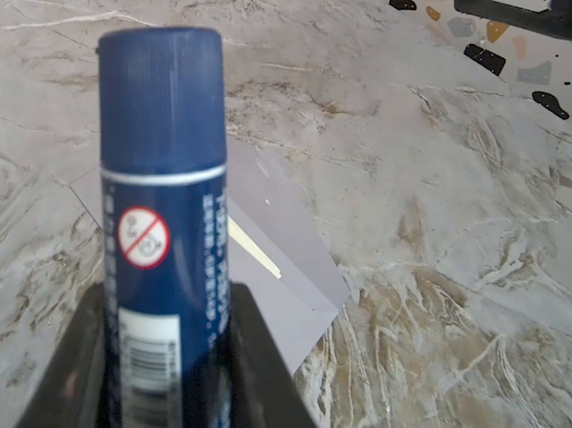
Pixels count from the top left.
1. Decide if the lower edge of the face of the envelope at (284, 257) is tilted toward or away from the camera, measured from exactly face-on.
toward
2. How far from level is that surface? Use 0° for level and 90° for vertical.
0 deg
